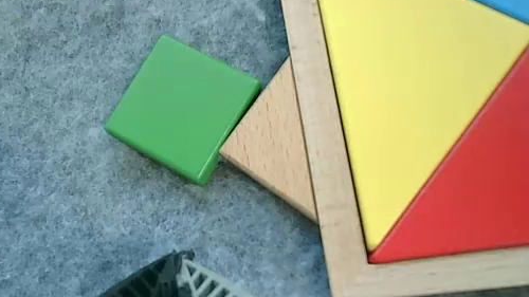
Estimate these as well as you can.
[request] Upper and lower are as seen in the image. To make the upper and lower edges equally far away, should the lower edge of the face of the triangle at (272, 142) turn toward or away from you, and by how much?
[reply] Turn it away from me by 16 degrees
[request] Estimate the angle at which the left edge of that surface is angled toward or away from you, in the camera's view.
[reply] Away by 3 degrees
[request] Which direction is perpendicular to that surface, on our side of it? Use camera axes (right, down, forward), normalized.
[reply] x=-0.07, y=-0.26, z=-0.96
